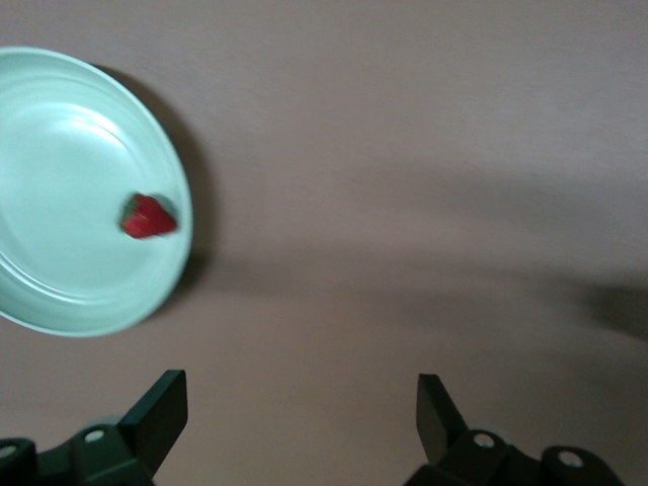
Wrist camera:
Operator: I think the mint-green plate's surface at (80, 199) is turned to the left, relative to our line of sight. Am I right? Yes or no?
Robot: yes
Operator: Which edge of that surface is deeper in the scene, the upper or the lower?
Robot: lower
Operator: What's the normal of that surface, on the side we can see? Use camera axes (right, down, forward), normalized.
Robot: [-0.08, 0.25, -0.96]
